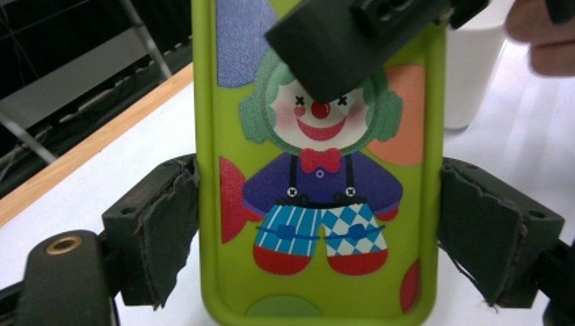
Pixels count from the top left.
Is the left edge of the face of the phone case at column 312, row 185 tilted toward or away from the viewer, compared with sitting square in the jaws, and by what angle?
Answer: 1° away from the viewer.
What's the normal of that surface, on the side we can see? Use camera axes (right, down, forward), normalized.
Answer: [-0.02, 0.03, -1.00]
